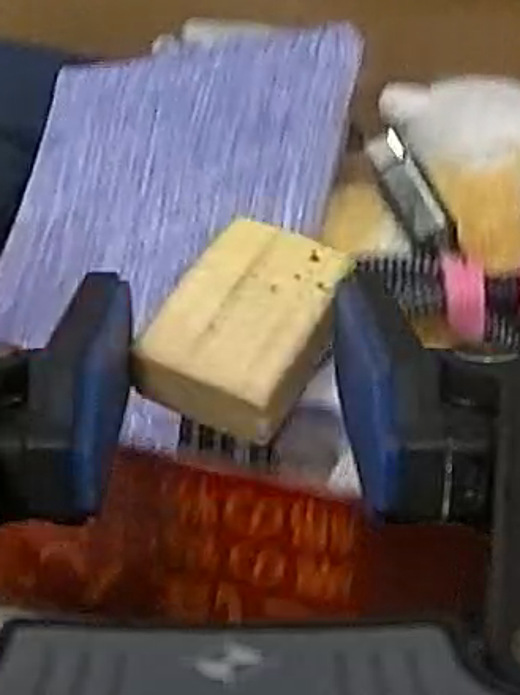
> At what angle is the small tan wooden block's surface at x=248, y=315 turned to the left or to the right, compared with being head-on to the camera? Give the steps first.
Normal (right, down, forward): x=0.01, y=-0.62, z=-0.79
Result: 1 degree to the right.
